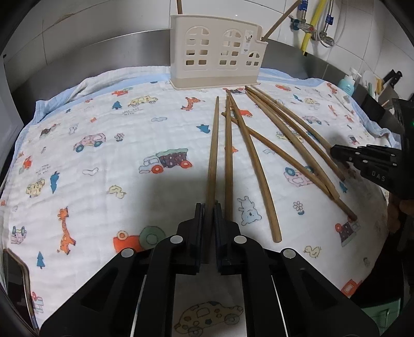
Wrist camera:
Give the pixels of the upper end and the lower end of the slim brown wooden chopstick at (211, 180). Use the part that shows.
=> (217, 96) and (205, 263)
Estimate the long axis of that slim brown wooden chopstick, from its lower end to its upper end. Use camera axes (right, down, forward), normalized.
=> x=0.08, y=-0.78, z=0.62
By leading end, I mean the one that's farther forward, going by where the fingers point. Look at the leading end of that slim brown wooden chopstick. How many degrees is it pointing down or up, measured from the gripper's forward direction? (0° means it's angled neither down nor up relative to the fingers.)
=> up by 36 deg
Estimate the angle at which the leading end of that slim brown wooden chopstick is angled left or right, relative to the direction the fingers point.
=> right by 5 deg
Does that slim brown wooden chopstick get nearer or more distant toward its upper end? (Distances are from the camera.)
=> more distant
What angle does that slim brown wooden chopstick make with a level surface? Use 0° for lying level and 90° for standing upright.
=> 1 deg
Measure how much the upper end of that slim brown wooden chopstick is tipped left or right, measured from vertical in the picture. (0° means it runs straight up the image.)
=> right by 4 deg
